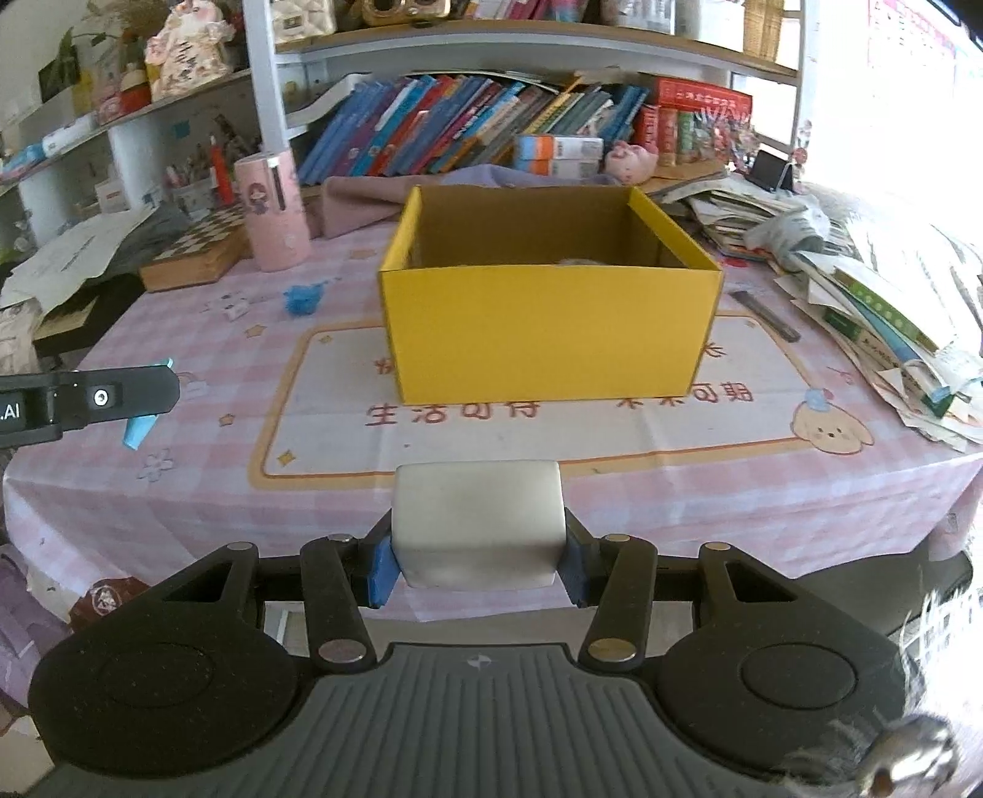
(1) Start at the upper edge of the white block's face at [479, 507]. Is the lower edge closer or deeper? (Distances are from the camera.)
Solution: closer
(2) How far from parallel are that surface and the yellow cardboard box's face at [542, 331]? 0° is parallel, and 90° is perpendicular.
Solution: 82°
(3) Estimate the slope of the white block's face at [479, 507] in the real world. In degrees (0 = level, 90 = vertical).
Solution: 9°
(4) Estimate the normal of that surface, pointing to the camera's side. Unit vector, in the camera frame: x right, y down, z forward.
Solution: (0.01, -0.63, -0.77)
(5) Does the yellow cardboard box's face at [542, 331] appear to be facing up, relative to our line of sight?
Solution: no
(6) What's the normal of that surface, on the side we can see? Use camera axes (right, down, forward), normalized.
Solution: (0.04, 0.68, -0.73)
